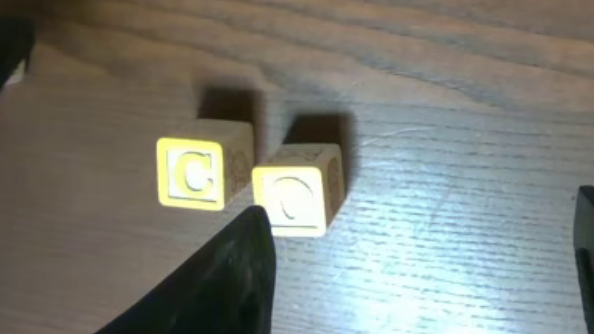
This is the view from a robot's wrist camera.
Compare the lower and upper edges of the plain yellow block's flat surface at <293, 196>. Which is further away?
Lower.
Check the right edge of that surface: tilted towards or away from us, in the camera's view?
Towards.
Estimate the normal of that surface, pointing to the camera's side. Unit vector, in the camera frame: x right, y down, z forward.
x=-0.32, y=0.36, z=-0.88
